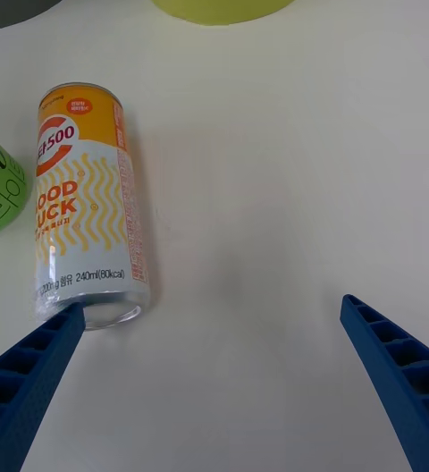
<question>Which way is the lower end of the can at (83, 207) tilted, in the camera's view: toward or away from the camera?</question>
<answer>Toward the camera</answer>
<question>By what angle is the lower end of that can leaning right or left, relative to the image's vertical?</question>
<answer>5 degrees right</answer>
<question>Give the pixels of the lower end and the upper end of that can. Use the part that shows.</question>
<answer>(96, 328) and (72, 83)</answer>
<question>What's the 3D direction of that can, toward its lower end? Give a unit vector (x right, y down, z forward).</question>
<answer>x=0.25, y=0.89, z=-0.38</answer>
